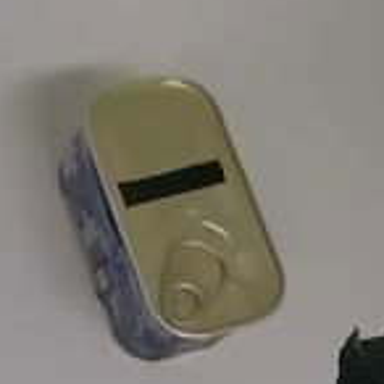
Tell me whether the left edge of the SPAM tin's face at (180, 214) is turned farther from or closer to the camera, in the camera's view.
Closer to the camera.
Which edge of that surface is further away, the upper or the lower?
The upper edge.
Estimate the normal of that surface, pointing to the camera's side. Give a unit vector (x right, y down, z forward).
(0.33, -0.38, -0.86)
